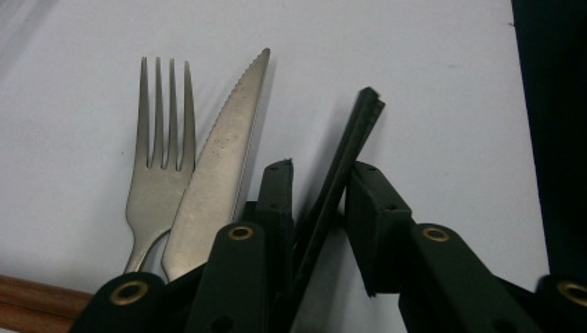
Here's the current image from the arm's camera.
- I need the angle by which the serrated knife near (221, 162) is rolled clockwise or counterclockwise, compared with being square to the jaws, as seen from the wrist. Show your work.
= Ends: upper (264, 47); lower (177, 283)
Axis, lower to upper (right, down, forward): (0.23, -0.89, 0.40)
Fingers: (0.00, -0.32, 0.95)
Result: 17° CW
